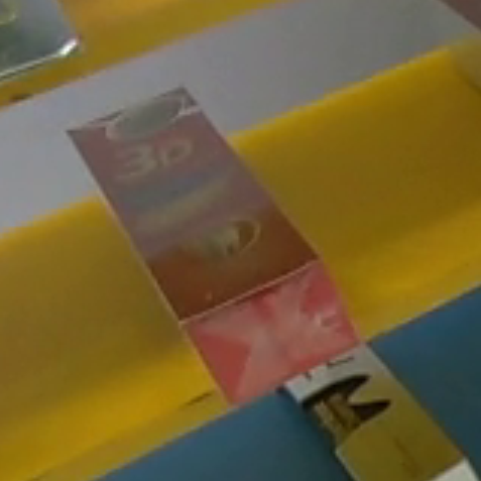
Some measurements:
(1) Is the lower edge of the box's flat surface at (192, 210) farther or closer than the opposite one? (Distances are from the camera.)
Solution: Closer.
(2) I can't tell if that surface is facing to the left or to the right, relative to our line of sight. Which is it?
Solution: To the left.
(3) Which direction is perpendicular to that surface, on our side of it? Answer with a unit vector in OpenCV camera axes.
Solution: x=-0.39, y=-0.80, z=-0.45
